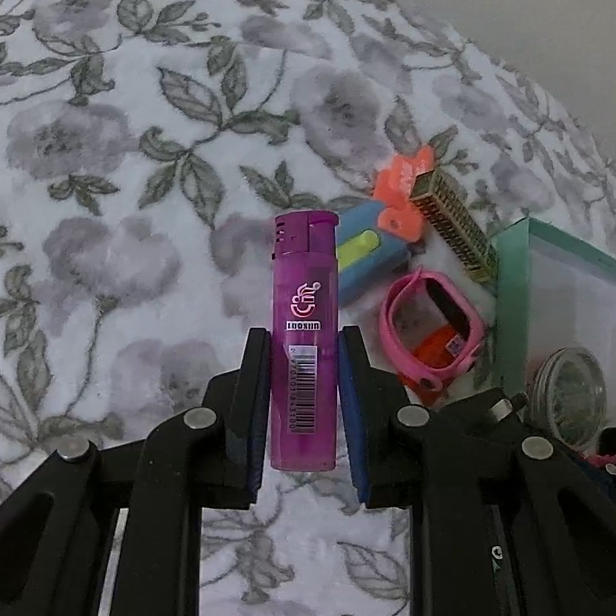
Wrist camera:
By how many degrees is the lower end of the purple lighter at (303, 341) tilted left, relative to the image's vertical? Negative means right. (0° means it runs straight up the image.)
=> 0
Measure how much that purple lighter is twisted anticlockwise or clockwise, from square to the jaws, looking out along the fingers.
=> 0°
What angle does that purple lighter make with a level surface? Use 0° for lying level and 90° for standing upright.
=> 5°
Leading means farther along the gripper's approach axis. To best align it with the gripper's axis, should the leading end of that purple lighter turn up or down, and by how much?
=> turn it 58° down
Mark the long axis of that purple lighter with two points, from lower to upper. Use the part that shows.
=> (302, 471) and (303, 211)
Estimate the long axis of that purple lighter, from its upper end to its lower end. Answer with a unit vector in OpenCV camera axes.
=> [0.00, 0.99, -0.11]
